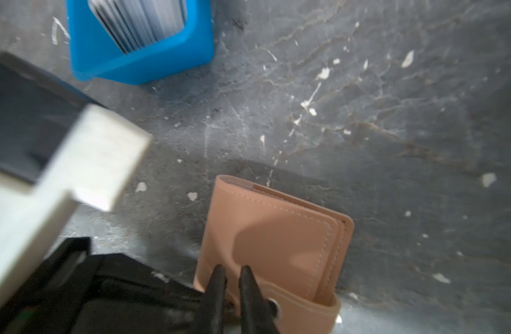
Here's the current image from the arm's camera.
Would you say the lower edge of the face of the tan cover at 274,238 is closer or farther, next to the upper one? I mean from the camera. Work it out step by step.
Normal (right, down, forward): (-0.24, 0.08, -0.97)
Result: farther
